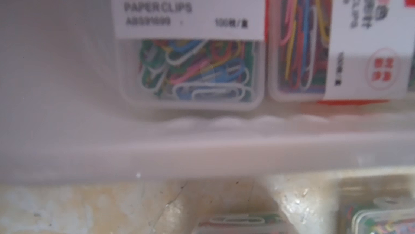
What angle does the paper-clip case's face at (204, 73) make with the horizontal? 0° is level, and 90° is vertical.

18°

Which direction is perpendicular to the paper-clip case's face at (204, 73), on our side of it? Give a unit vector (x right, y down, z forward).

x=-0.12, y=0.31, z=-0.94

